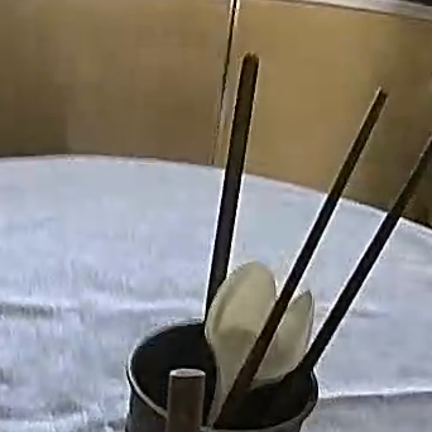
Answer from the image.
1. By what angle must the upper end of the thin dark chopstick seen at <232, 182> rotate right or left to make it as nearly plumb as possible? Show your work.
Ends: upper <251, 53>; lower <212, 311>
Axis, lower to upper (right, down, forward): [0.15, -0.98, 0.14]
Up: [0.14, -0.90, -0.42]
Result: 0 deg.
